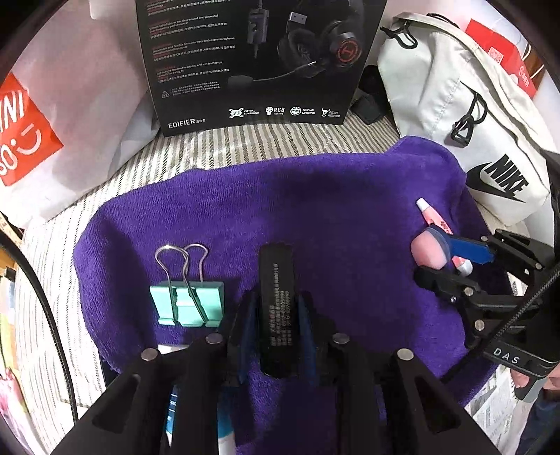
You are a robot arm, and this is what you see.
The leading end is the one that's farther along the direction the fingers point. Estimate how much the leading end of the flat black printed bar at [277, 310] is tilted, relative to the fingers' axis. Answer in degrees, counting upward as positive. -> 51
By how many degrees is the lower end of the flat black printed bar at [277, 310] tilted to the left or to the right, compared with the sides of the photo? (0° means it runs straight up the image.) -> 0 degrees
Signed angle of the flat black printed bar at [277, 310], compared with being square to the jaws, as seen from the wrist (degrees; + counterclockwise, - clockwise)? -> 0
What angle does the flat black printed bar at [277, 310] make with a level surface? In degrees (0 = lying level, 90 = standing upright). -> 1 degree
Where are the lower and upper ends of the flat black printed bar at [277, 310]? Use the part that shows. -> [277, 378] and [277, 242]
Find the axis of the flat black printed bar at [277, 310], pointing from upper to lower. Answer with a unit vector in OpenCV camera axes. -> (0.01, 0.88, -0.47)
